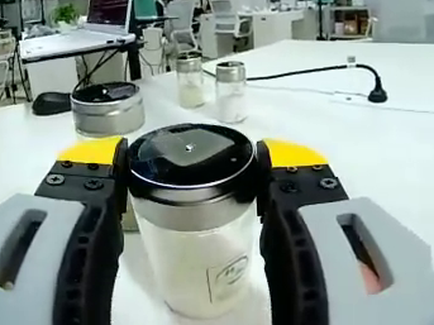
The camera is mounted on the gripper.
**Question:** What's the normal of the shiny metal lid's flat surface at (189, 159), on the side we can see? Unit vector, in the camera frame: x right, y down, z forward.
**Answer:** x=0.00, y=-0.80, z=-0.59

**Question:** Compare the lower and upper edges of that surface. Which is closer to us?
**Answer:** Lower

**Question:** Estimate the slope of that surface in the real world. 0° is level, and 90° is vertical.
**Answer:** 4 deg

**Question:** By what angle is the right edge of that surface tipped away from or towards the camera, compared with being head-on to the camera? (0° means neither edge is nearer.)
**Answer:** Towards by 3 deg

